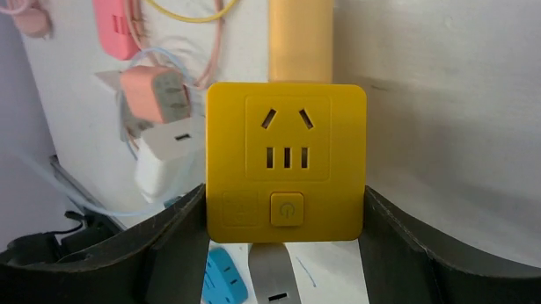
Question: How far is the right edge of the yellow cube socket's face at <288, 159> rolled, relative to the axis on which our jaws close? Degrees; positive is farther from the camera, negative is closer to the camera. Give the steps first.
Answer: Normal (right, down, forward): [0.01, 0.02, -1.00]
Line between the fingertips: [1.00, 0.00, -0.05]
Result: 4

